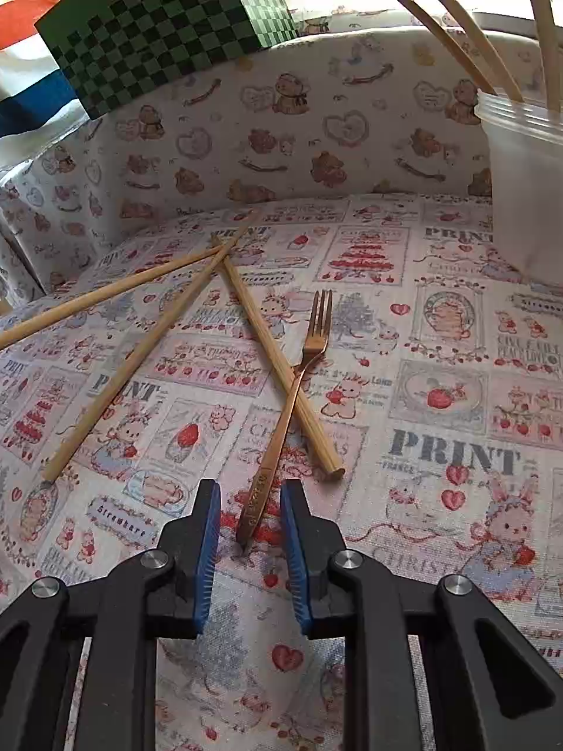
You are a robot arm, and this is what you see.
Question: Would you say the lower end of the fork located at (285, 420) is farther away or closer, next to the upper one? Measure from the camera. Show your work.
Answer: Ends: lower (235, 548); upper (331, 291)
Axis, upper to lower (right, down, forward): [-0.31, 0.76, -0.58]
Result: Closer.

